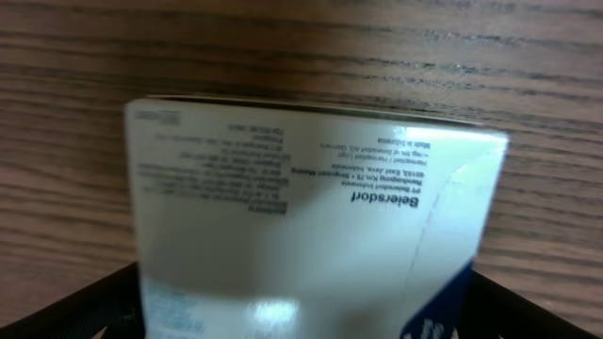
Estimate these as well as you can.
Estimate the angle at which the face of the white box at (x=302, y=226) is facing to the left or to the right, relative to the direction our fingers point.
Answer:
4 degrees left
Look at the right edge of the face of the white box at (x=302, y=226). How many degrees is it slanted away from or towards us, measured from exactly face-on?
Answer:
4 degrees towards
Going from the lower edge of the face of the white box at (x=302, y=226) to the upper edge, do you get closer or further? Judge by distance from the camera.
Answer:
closer
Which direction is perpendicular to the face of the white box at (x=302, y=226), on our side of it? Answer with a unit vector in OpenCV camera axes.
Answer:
(-0.07, 0.22, -0.97)
